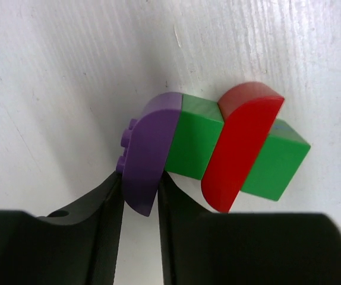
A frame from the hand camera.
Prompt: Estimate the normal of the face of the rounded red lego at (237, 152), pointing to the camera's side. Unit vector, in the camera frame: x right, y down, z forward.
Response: x=-0.07, y=0.44, z=-0.90

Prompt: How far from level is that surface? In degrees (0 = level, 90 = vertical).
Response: 1°

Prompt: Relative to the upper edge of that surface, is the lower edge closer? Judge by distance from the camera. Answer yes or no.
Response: no

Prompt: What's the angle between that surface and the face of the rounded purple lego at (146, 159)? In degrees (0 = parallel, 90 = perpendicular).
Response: 4°

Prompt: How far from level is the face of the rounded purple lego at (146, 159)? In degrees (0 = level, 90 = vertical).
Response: 5°

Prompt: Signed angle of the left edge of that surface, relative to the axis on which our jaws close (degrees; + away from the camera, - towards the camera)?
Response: 6

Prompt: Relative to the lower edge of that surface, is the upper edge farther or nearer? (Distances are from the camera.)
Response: nearer

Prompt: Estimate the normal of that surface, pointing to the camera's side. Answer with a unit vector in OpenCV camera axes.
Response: x=-0.04, y=0.48, z=-0.87

